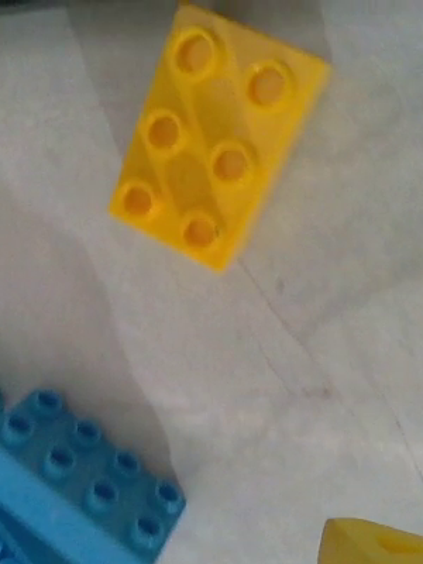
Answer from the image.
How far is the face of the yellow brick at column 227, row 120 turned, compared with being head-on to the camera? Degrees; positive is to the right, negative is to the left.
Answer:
-15
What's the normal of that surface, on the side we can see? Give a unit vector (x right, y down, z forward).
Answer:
x=-0.28, y=0.26, z=-0.92
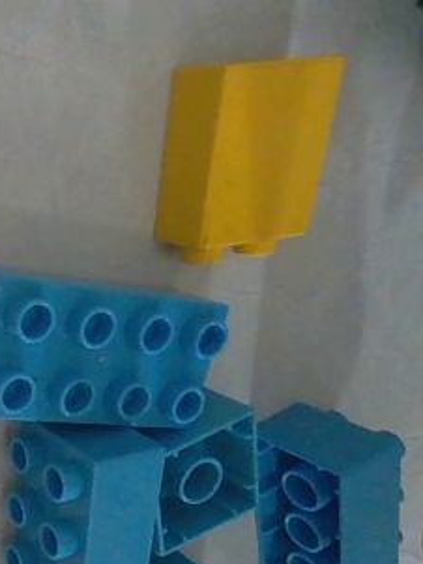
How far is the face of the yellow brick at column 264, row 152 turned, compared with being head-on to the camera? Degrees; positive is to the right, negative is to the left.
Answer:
45
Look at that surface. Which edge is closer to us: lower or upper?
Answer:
upper
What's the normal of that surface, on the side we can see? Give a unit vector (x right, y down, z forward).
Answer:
x=0.66, y=0.23, z=-0.71
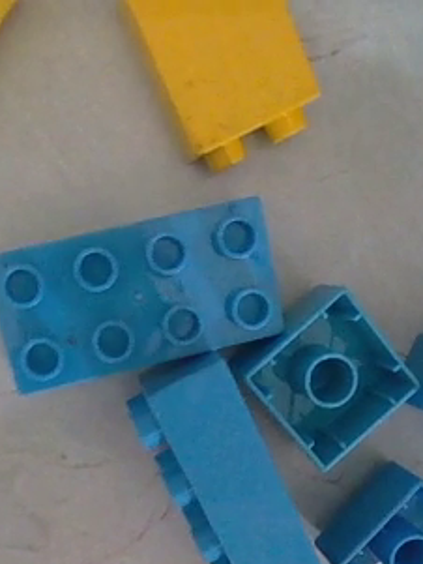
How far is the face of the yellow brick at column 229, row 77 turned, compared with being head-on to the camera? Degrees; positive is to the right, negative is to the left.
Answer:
11
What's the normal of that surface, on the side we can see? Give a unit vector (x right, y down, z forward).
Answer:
x=0.16, y=0.05, z=-0.99
